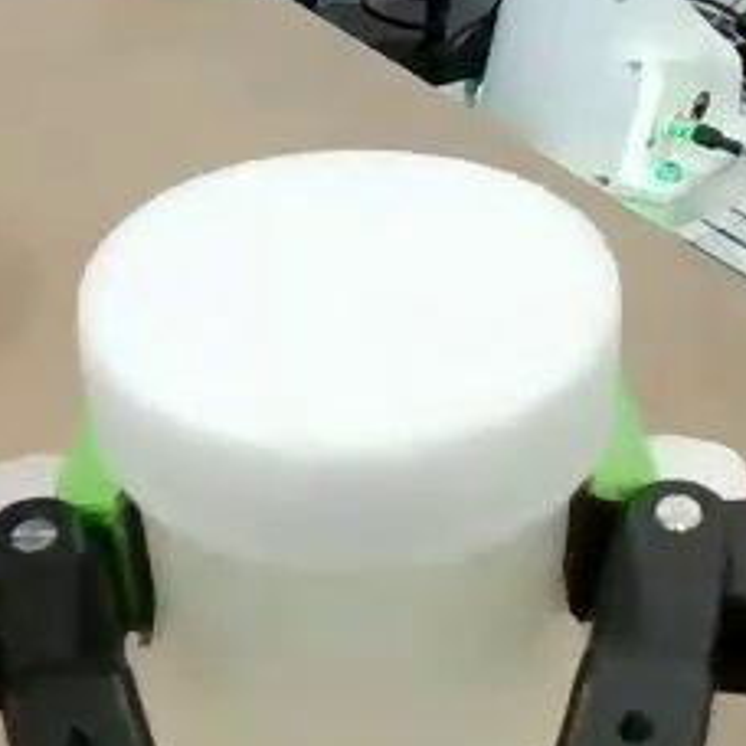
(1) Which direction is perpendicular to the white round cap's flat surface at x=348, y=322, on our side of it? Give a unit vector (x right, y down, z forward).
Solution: (-0.01, -0.76, -0.65)
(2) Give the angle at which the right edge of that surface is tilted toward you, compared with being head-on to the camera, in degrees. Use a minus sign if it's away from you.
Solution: 2
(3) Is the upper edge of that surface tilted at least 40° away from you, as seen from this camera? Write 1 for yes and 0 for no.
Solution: 1
